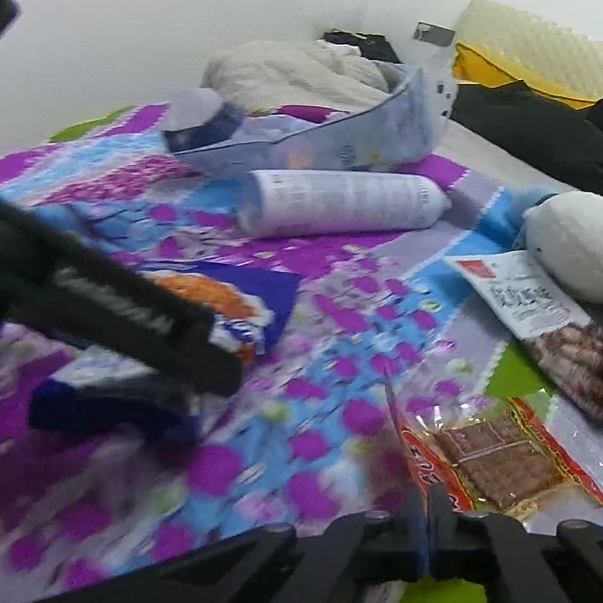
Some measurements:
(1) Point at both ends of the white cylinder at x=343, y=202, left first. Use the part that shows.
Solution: x=238, y=208 and x=449, y=203
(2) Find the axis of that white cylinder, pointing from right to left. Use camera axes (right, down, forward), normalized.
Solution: x=-0.87, y=0.15, z=-0.48
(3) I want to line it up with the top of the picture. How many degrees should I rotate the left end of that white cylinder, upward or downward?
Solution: Turn it 1 degree up
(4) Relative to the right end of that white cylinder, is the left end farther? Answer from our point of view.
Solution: No
